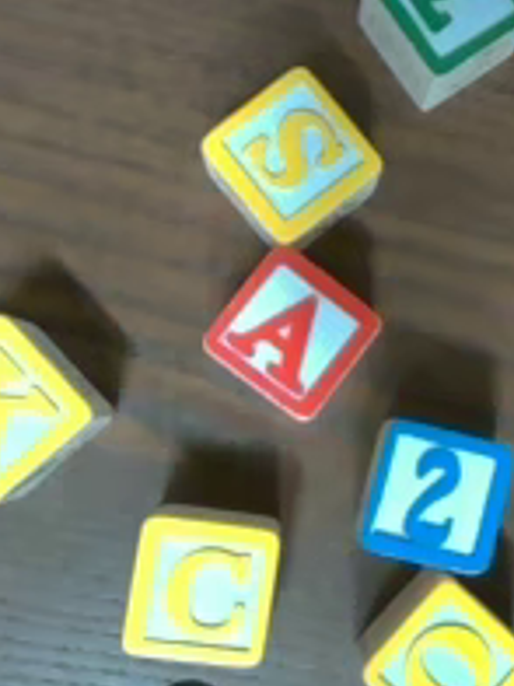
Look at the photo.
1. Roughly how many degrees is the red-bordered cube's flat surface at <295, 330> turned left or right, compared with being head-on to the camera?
0 degrees.
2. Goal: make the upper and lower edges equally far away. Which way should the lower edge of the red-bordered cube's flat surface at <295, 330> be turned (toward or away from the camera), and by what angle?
Turn it away from the camera by 3 degrees.
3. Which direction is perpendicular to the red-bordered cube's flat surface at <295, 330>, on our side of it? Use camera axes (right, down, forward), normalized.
[-0.04, -0.04, -1.00]
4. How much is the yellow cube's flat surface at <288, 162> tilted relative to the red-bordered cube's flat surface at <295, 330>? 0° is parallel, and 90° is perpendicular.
1 degree.
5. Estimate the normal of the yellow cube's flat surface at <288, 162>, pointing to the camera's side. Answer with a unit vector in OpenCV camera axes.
[-0.02, -0.06, -1.00]
